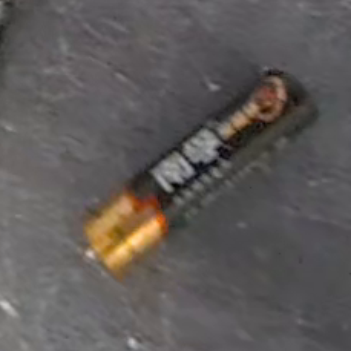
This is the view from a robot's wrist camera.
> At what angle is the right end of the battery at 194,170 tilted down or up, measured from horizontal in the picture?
Up by 39 degrees.
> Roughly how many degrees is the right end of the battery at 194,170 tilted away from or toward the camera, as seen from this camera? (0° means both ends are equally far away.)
Away from the camera by 8 degrees.
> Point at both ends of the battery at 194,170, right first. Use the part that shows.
300,83 and 92,254
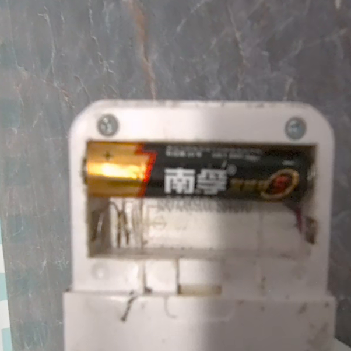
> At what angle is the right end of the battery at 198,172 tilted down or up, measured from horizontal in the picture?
Down by 2 degrees.
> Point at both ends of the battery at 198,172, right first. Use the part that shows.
313,175 and 84,169
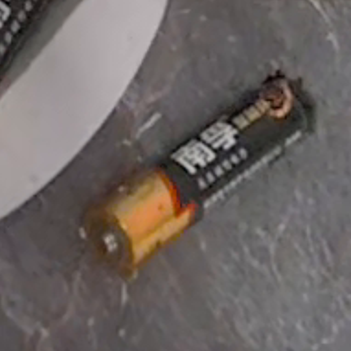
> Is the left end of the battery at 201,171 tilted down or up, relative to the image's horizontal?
Down.
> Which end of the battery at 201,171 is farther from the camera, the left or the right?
The right end.
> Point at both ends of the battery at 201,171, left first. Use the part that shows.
98,250 and 305,91
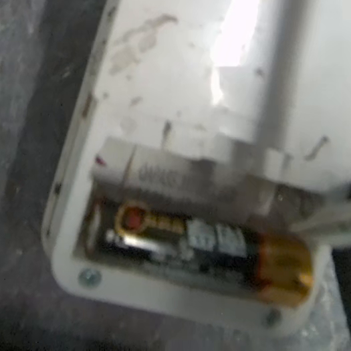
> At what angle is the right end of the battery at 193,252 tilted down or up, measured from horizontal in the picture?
Down by 15 degrees.
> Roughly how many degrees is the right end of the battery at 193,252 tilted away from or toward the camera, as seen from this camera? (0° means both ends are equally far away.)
Away from the camera by 19 degrees.
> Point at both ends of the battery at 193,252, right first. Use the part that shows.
314,284 and 86,224
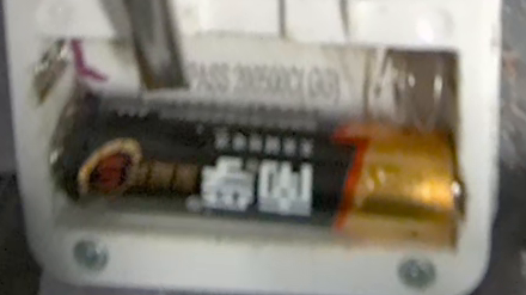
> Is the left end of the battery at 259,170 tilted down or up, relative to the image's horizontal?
Up.
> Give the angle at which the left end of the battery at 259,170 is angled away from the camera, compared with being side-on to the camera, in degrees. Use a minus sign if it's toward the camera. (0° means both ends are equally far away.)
5
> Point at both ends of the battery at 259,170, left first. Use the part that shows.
58,141 and 462,200
